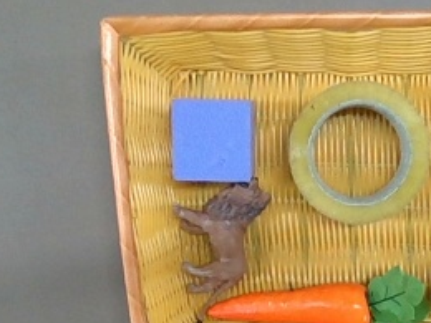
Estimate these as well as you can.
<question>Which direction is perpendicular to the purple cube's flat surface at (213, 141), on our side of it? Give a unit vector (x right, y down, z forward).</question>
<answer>x=-0.10, y=0.03, z=-0.99</answer>
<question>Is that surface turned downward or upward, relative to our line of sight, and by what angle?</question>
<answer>0°</answer>
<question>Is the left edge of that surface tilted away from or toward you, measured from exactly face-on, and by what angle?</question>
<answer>Away by 6°</answer>
